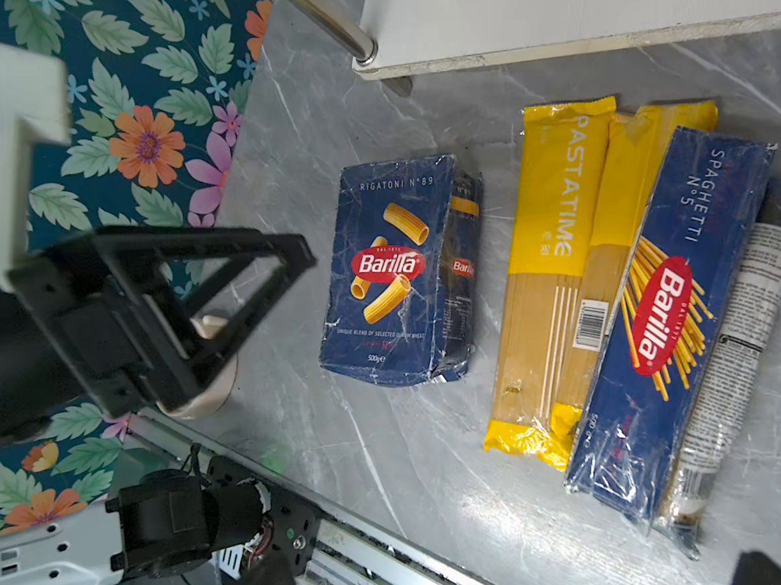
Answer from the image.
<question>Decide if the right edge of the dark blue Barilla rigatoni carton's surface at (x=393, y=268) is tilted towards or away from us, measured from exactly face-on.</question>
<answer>Towards us.</answer>
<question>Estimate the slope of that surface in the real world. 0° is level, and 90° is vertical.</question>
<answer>4°.</answer>
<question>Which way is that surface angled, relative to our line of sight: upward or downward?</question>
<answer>Upward.</answer>
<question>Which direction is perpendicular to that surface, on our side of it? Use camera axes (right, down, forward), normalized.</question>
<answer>x=-0.59, y=-0.18, z=-0.79</answer>
